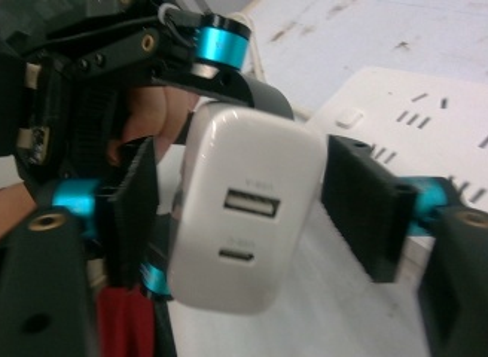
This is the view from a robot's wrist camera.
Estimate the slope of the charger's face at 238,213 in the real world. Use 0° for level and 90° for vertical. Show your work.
Normal (right, down, forward): [0.13, 0.27, -0.95]
Up: [-0.52, -0.57, -0.64]
Result: 67°
